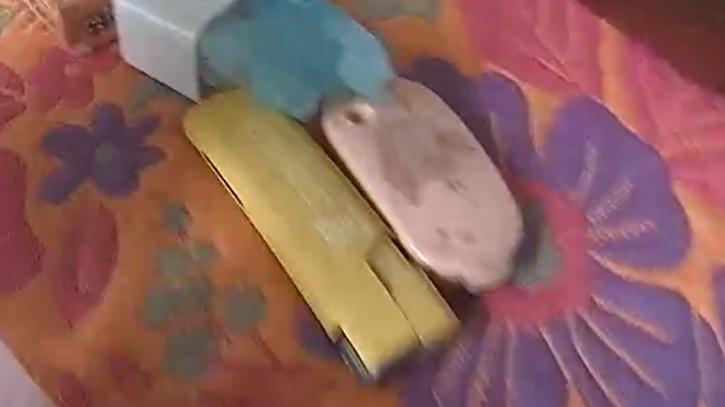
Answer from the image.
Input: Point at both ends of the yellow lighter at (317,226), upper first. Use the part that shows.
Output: (209,91) and (413,369)
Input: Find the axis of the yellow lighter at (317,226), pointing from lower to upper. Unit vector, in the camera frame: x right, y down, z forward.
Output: (-0.58, -0.68, 0.46)
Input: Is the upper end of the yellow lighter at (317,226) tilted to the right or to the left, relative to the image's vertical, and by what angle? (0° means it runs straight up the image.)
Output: to the left by 36 degrees
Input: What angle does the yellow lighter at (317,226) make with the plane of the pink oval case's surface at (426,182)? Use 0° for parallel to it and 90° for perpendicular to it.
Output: 1 degree
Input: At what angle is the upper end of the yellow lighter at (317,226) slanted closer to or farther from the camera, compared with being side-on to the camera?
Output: farther from the camera by 30 degrees
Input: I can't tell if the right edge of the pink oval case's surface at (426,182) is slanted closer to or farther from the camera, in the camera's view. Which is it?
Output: farther from the camera
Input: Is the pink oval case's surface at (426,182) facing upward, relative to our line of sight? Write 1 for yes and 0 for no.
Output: 1
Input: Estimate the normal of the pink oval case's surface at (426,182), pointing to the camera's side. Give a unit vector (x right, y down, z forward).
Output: (0.09, -0.60, -0.80)
